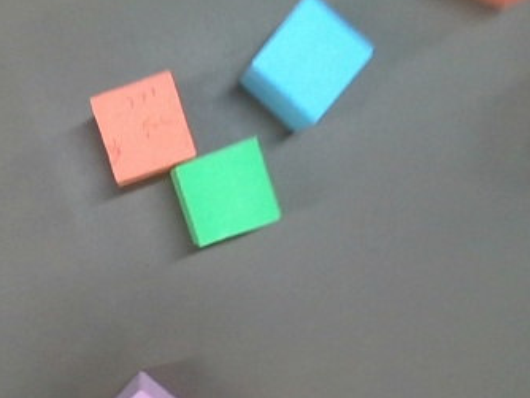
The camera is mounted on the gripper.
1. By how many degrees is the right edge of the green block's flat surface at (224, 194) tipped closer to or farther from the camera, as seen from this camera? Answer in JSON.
{"direction": "farther", "degrees": 7}
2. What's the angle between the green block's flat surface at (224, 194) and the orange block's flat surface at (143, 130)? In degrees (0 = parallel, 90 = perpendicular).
1°
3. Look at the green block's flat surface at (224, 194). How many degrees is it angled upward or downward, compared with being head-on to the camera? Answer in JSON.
{"direction": "none", "degrees": 0}
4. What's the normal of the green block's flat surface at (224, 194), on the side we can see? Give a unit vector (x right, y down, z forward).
(0.18, 0.02, -0.98)
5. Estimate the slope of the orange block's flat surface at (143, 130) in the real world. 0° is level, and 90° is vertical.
1°
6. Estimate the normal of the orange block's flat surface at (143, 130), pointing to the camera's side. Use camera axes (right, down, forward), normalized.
(0.19, 0.01, -0.98)
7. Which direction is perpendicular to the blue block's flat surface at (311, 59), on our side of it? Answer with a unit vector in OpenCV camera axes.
(0.11, 0.00, -0.99)
